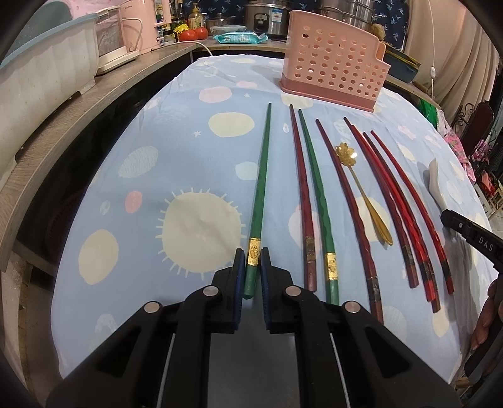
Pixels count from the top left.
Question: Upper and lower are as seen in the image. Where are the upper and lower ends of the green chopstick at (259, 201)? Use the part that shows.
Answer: (269, 103) and (247, 299)

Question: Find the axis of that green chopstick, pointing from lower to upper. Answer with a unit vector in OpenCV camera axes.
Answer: (0.11, -0.82, 0.57)

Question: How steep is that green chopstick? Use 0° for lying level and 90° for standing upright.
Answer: 1 deg

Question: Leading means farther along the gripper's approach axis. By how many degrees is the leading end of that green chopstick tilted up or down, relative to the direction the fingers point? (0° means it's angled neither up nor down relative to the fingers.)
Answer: 40 deg up

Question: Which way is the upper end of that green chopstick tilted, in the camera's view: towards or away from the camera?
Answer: away from the camera

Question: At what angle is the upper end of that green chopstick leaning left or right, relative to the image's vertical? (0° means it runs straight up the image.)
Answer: 6 deg right

